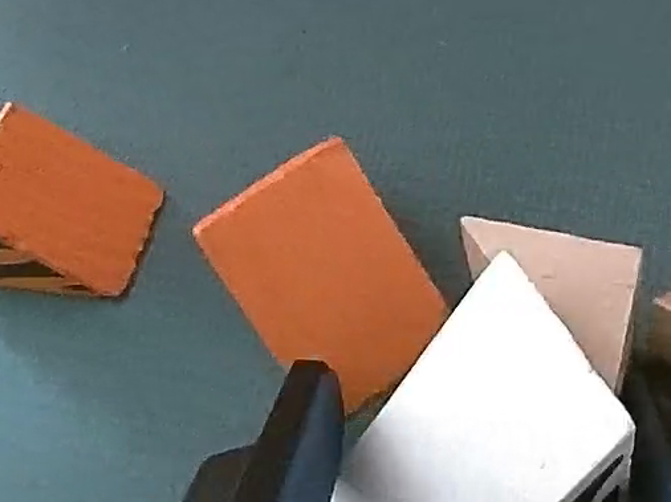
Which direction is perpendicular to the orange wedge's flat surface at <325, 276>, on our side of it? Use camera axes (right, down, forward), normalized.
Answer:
(0.13, 0.08, -0.99)
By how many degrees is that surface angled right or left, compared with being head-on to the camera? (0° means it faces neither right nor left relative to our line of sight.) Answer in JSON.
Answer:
{"direction": "right", "degrees": 7}
